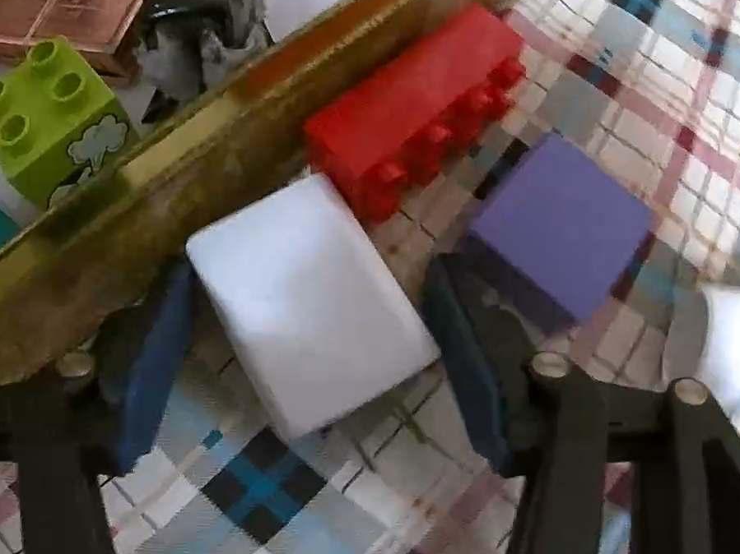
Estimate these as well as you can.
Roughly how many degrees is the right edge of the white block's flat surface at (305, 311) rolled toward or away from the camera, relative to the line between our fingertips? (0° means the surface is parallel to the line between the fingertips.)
toward the camera by 5 degrees
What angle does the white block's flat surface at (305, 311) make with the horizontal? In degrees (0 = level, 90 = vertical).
1 degree
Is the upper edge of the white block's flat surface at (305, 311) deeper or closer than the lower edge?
deeper
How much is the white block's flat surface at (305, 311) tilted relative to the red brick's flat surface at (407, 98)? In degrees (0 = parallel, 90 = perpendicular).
1 degree
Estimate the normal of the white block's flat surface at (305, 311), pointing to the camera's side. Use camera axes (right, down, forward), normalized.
x=0.04, y=-0.25, z=-0.97
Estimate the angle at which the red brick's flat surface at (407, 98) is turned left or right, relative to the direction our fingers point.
left by 5 degrees
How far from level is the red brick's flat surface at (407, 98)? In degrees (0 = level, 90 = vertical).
1 degree
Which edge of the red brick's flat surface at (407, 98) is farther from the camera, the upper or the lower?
the upper edge
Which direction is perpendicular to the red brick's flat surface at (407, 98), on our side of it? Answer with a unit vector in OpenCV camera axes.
x=0.06, y=-0.25, z=-0.97
